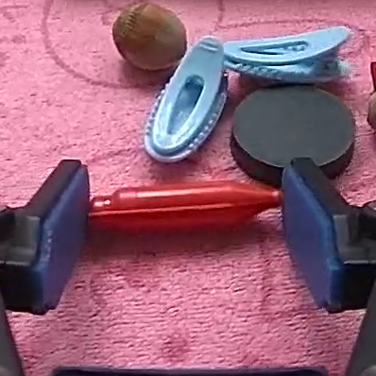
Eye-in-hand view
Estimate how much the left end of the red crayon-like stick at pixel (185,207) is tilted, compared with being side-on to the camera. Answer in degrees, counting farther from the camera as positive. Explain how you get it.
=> Ends: left (89,212); right (280,198)
Axis, right to left (right, down, forward): [-1.00, 0.07, 0.03]
Result: 2
